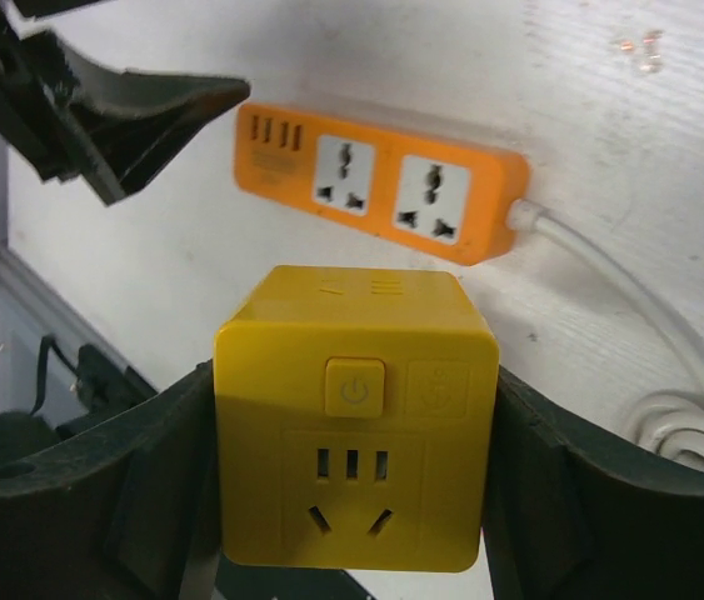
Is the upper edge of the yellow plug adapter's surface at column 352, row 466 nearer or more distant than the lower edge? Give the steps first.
Normal (right, down, forward): (-0.04, 0.16, -0.99)
Result: Nearer.
